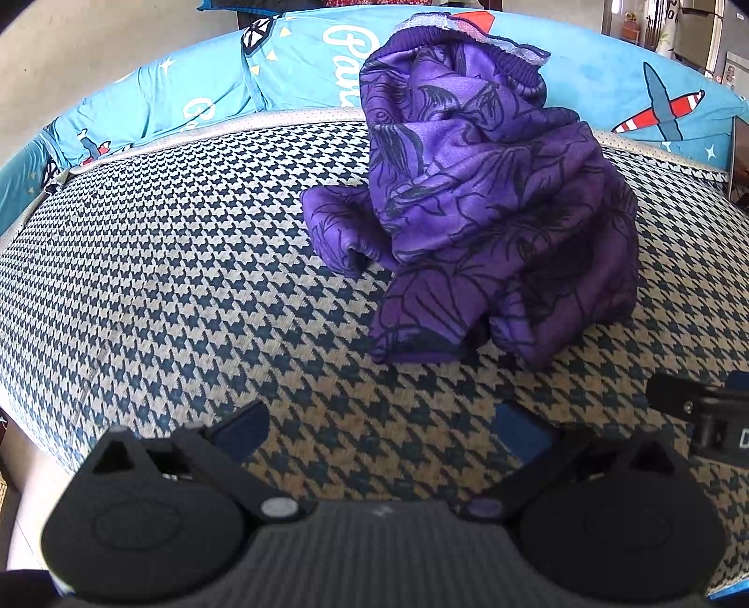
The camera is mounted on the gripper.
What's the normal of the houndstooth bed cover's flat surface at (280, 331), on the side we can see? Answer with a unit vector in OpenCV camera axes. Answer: (-0.11, -0.60, -0.79)
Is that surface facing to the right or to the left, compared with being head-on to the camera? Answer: left
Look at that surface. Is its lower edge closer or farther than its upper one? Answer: closer
